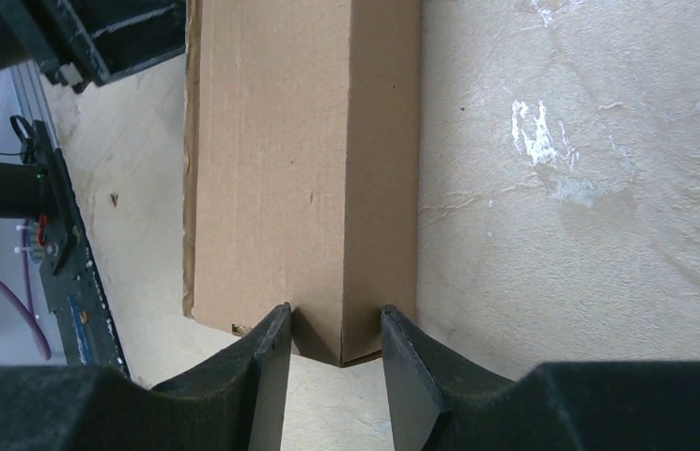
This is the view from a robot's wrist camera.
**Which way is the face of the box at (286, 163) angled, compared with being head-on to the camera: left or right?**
Left.

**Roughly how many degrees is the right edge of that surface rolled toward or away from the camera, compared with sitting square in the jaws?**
39° toward the camera.

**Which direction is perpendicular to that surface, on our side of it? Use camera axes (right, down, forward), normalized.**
x=-0.62, y=-0.03, z=-0.79

